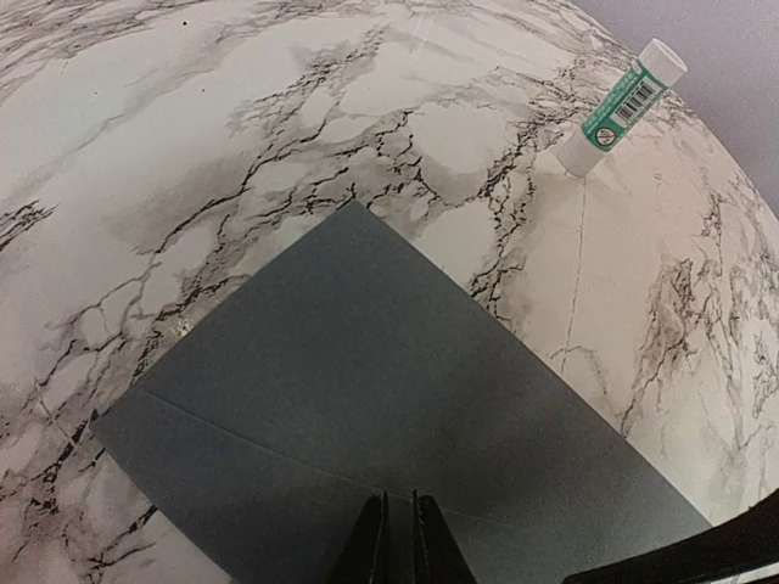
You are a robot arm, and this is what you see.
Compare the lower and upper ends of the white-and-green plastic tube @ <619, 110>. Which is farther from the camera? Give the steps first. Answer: Ends: upper <672, 51>; lower <566, 168>
Axis, lower to upper (right, down, forward): x=0.28, y=-0.42, z=-0.86
Result: the lower end
